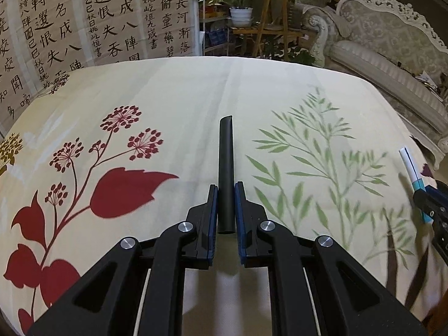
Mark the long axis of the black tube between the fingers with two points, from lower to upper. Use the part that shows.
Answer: 225,233 and 226,115
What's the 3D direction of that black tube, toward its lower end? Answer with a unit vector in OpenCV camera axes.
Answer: [-0.01, 0.81, -0.59]
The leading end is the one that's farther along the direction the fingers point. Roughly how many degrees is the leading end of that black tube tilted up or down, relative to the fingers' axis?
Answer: 31 degrees up
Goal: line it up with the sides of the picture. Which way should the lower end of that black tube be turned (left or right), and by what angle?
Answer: 0 degrees
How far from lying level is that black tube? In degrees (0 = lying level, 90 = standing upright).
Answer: 1 degree
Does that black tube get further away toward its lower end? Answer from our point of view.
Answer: no
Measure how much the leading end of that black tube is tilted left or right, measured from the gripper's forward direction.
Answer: 1 degree right
